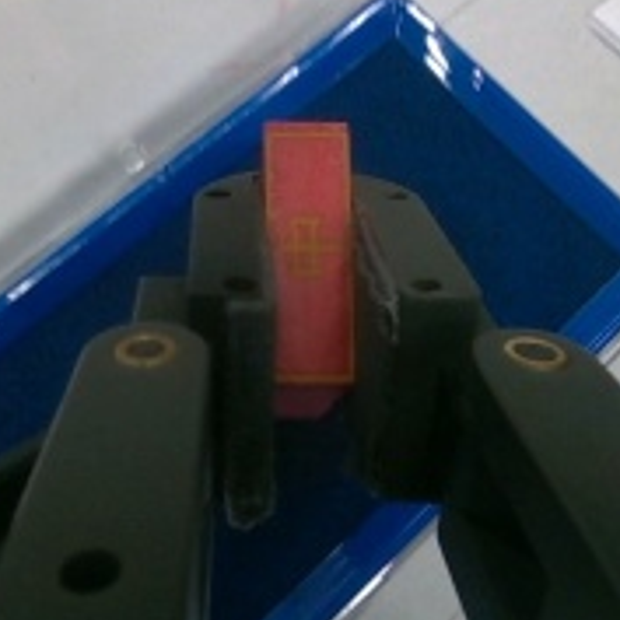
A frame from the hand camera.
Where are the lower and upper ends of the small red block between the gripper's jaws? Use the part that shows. (x=320, y=417) and (x=309, y=121)
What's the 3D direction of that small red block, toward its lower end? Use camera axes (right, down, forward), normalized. x=0.04, y=0.99, z=-0.15
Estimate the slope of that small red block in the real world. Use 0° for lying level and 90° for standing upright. 6 deg
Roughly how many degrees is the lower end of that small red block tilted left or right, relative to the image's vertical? 2 deg right
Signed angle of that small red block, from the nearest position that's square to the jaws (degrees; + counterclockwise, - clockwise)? 2
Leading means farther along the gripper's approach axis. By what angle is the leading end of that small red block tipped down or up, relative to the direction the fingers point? 64 deg up
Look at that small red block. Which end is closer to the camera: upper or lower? Lower
